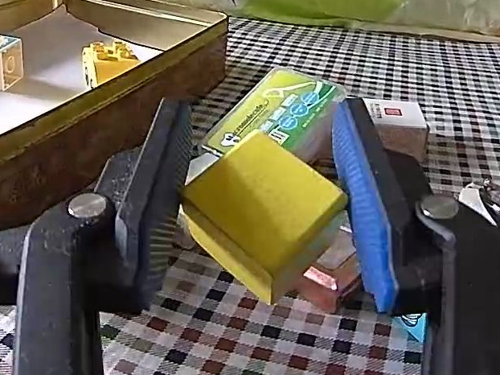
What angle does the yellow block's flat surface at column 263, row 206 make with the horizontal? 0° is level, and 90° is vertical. 32°.
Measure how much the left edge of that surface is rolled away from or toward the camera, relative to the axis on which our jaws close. Away by 1°.
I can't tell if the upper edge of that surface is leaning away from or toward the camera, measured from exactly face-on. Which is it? Away.
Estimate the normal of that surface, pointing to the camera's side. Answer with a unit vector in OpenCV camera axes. [-0.03, -0.40, -0.92]
